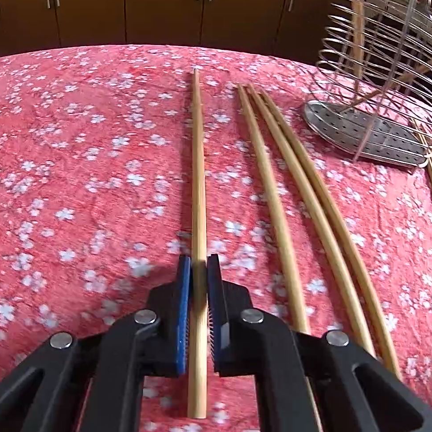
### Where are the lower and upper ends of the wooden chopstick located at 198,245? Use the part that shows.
199,418 and 197,69

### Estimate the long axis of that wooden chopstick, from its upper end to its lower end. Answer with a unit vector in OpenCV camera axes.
[0.04, 0.84, -0.55]

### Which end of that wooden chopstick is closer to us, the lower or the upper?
The lower end

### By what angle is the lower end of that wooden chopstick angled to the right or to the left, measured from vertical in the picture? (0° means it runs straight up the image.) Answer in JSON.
{"direction": "none", "degrees": 0}

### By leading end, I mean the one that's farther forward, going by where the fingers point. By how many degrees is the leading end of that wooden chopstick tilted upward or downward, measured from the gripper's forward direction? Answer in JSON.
{"direction": "up", "degrees": 37}

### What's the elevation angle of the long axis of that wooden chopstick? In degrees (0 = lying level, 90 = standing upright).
0°

